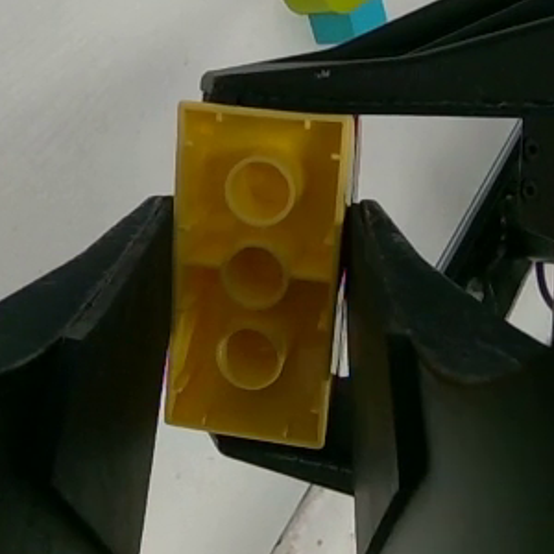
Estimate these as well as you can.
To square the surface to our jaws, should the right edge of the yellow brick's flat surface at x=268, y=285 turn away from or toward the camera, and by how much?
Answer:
Turn it 5 degrees away from the camera.
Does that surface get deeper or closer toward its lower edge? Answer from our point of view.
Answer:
Deeper.
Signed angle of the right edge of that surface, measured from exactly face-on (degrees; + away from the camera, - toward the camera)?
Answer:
-6
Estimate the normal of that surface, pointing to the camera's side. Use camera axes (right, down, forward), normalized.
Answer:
[-0.09, 0.30, -0.95]
